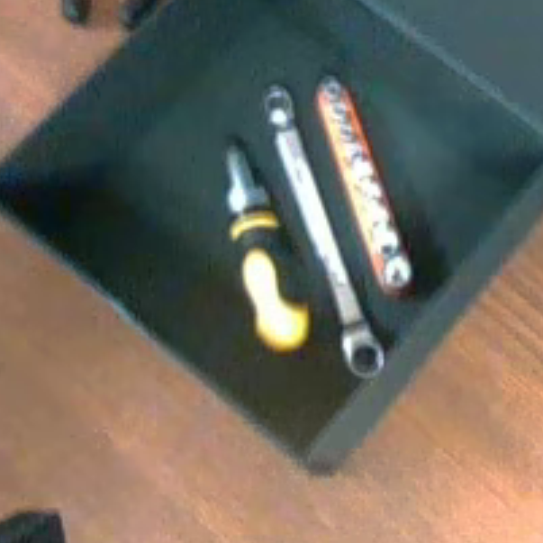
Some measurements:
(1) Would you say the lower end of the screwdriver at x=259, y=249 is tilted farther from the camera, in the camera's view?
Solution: No.
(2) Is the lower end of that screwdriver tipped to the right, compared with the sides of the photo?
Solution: Yes.
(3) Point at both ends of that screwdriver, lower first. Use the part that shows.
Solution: x=284, y=352 and x=234, y=144
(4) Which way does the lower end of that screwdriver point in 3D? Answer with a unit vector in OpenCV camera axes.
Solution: x=0.22, y=0.89, z=-0.40
